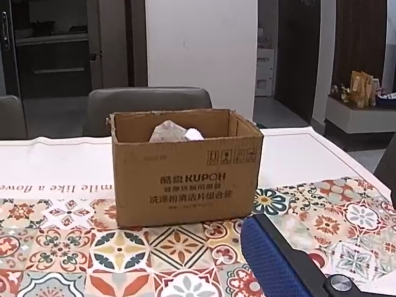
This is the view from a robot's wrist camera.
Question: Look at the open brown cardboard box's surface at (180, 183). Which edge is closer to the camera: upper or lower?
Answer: upper

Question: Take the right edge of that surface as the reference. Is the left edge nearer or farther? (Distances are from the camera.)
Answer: nearer

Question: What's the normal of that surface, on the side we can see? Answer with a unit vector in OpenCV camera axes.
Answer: x=0.25, y=0.41, z=-0.88

